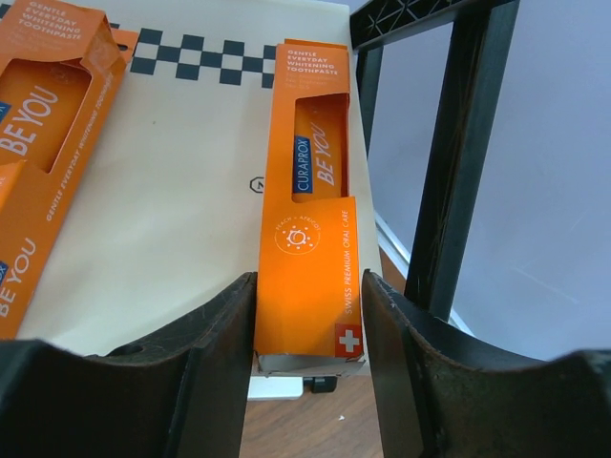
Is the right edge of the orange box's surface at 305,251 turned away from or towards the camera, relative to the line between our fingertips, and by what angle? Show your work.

Normal (right, down, forward): [-0.02, -0.46, -0.89]
Line between the fingertips: [1.00, 0.00, -0.02]
Result: 0 degrees.

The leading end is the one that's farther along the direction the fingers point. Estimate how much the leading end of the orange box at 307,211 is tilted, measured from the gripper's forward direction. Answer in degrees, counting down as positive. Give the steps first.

Ends: upper 308,40; lower 306,374
Axis, lower to upper (right, down, forward): [0.01, -0.87, 0.50]
Fingers: [0.01, -0.76, 0.65]
Result: -11

